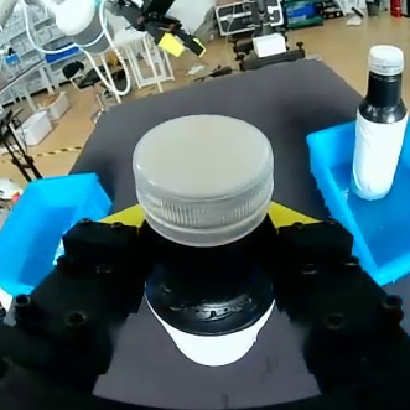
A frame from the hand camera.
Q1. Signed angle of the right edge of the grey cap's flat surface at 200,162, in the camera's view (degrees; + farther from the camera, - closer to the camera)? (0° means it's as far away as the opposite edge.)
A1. -3

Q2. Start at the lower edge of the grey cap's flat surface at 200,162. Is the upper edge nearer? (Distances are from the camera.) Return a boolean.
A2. false

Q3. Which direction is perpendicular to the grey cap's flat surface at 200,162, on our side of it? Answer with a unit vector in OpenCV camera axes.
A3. [-0.03, -0.55, -0.83]

